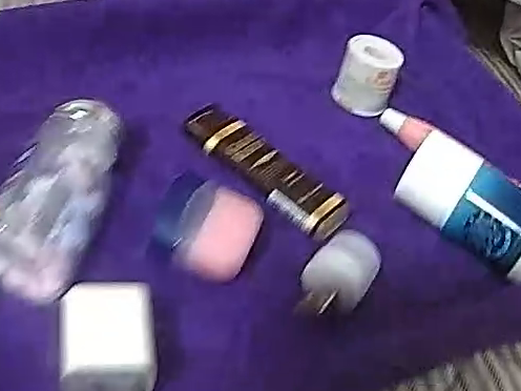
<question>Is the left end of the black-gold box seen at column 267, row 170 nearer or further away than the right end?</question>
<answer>further away</answer>
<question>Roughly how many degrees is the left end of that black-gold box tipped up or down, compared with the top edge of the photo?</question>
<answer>38° up</answer>
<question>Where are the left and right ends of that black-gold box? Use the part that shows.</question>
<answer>column 191, row 112 and column 341, row 230</answer>
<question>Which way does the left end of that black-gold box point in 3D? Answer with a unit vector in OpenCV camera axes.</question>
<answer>[-0.73, -0.59, 0.34]</answer>
